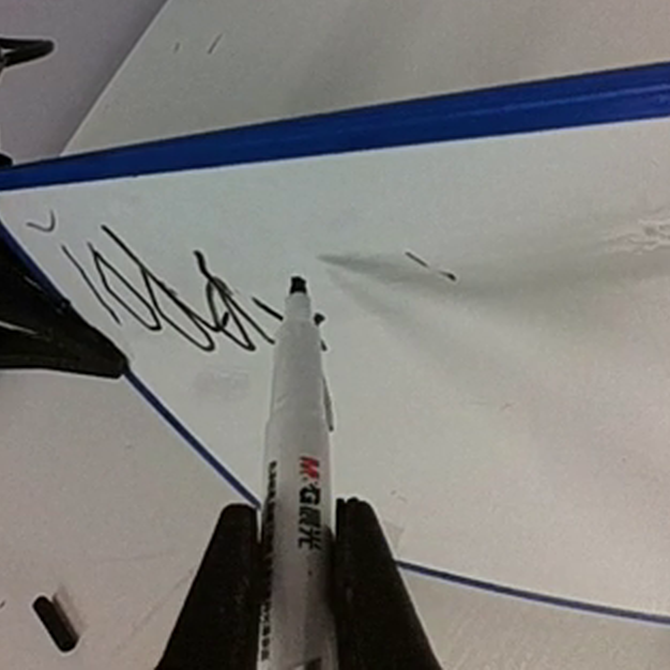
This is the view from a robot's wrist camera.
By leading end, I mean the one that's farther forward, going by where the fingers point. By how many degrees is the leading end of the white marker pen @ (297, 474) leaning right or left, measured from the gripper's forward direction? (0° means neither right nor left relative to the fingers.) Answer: Right by 1°
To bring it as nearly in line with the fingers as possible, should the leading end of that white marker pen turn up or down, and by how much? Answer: Turn it up by 3°
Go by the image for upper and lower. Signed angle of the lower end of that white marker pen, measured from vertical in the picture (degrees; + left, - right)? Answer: 1
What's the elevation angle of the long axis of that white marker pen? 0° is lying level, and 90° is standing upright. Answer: 19°
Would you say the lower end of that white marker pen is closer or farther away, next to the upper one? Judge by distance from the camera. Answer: Closer
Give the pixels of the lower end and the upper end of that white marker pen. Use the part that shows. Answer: (295, 669) and (299, 279)
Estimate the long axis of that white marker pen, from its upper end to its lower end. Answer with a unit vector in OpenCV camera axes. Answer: (0.04, 0.60, -0.80)
